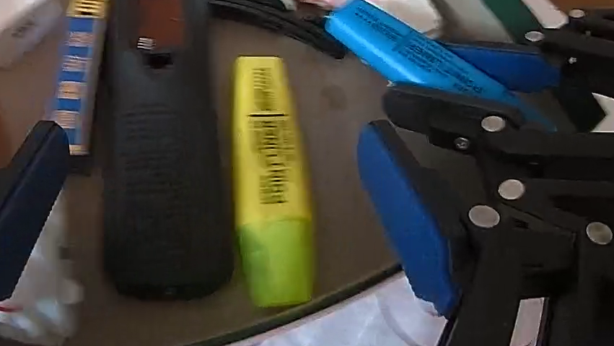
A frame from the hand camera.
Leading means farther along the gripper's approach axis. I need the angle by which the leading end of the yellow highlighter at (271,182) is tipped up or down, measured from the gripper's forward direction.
31° up
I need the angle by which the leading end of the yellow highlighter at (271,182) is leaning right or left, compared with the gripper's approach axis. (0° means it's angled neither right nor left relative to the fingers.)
1° left
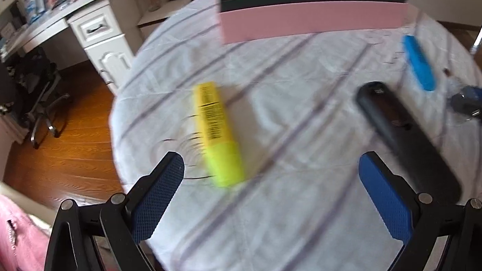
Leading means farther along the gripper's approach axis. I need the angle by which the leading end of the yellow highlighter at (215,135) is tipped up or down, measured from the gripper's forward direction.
32° up
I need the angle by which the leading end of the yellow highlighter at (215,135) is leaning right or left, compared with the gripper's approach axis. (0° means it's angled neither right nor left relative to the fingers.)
24° left
